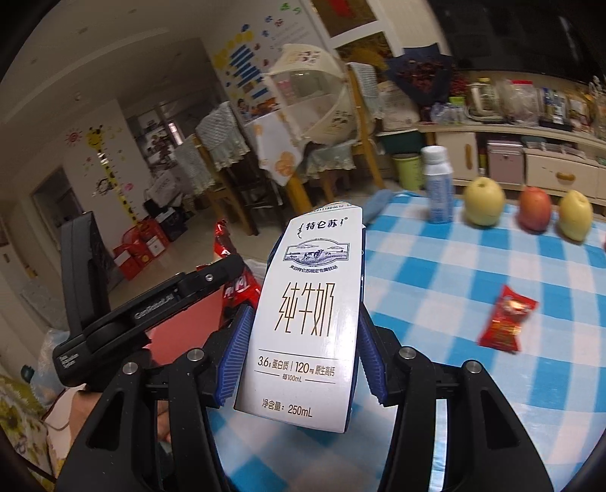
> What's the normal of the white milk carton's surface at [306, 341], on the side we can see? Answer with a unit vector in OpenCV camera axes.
(-0.28, -0.62, -0.74)
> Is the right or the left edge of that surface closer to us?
the right edge
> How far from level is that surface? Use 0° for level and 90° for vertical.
18 degrees
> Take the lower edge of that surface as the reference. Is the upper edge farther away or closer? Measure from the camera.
farther away
